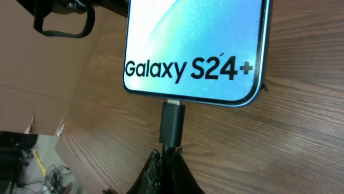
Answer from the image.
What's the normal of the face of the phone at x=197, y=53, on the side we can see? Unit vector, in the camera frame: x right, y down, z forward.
(-0.58, -0.08, -0.81)
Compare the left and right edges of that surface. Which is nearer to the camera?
right
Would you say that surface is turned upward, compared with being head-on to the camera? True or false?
true
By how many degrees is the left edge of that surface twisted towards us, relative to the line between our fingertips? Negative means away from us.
-36
